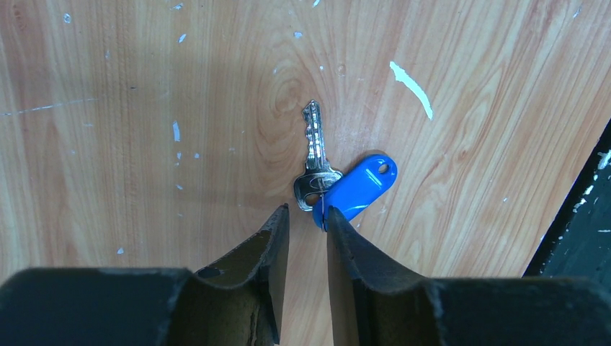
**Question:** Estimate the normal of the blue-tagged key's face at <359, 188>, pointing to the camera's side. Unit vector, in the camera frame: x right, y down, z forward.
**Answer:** [0.14, 0.32, -0.94]

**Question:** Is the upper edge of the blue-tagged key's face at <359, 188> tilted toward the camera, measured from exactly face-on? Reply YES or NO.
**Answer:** YES

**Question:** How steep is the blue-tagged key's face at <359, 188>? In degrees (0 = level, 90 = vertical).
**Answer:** 5°

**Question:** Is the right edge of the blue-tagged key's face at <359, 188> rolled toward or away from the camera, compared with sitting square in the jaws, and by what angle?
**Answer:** 8° away

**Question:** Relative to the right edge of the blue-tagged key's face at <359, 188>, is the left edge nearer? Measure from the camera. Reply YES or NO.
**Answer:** YES

